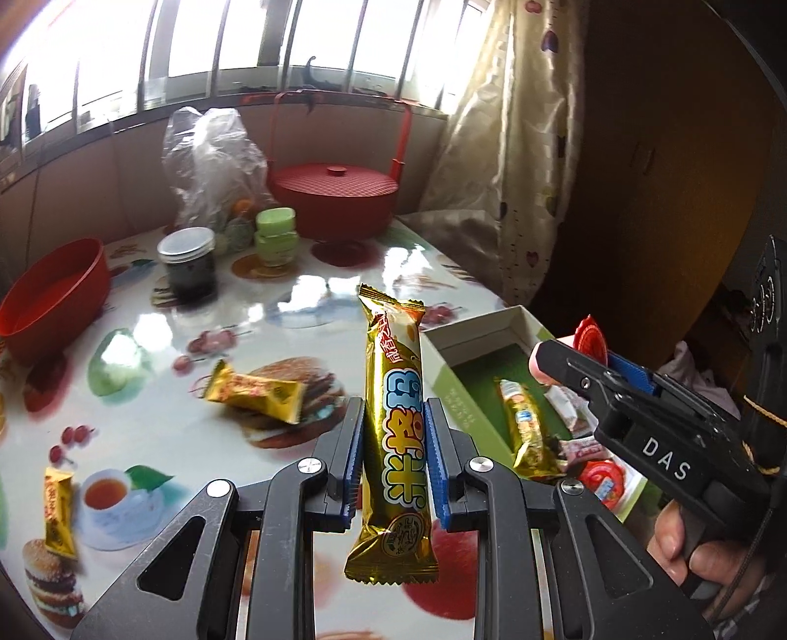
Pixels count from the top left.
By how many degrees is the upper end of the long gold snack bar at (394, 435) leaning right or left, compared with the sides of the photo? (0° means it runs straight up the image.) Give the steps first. Ends: upper (392, 284); lower (396, 583)
Result: left by 1 degree
